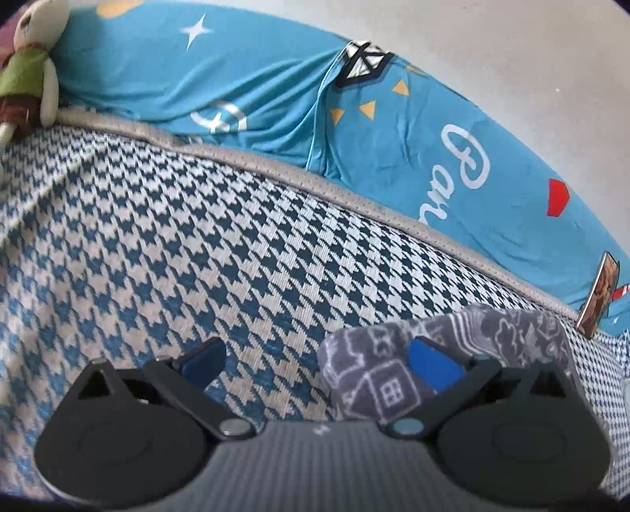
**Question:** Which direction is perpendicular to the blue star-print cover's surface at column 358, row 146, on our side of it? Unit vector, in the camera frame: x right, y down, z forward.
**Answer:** [-0.04, 0.40, -0.92]

